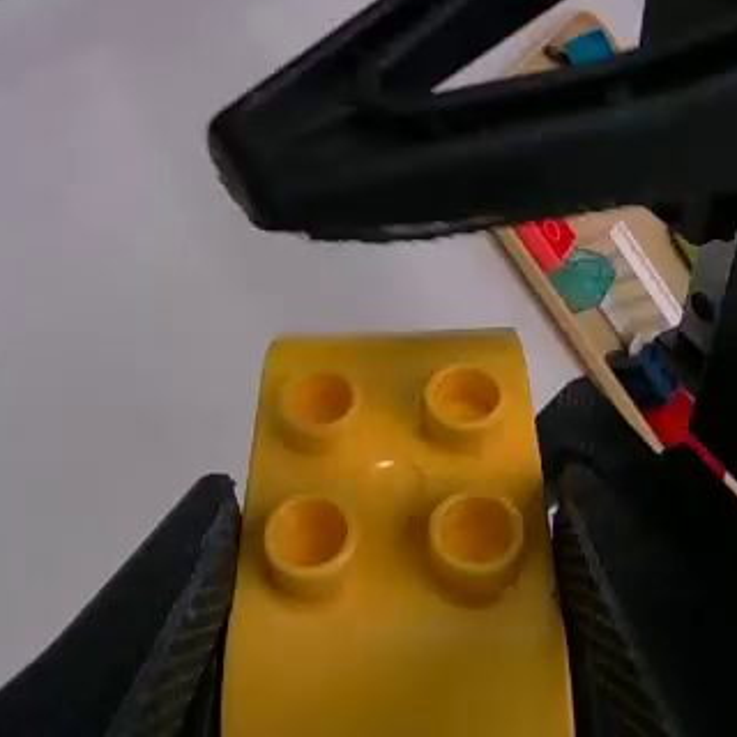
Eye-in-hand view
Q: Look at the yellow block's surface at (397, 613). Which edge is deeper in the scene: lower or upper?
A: The upper edge.
